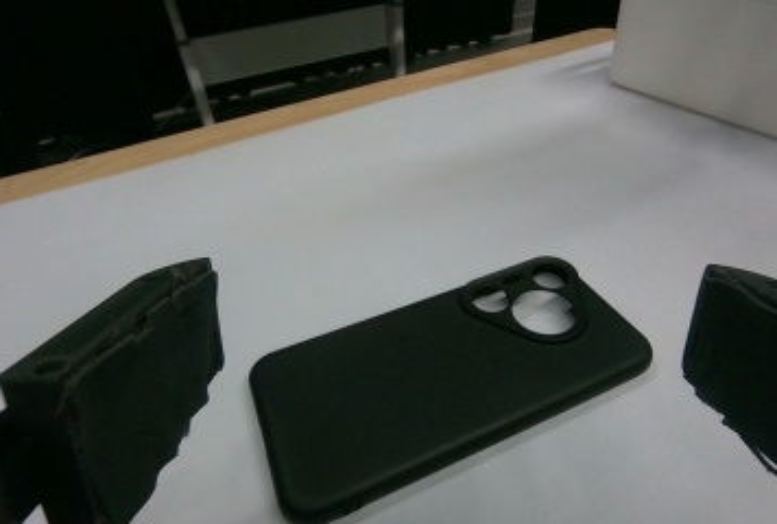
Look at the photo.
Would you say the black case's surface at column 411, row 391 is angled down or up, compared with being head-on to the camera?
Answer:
Up
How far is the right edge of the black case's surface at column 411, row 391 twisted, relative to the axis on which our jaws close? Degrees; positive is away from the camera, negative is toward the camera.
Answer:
-2
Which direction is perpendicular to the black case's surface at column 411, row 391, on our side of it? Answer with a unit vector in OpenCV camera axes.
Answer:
x=-0.06, y=-0.75, z=-0.66
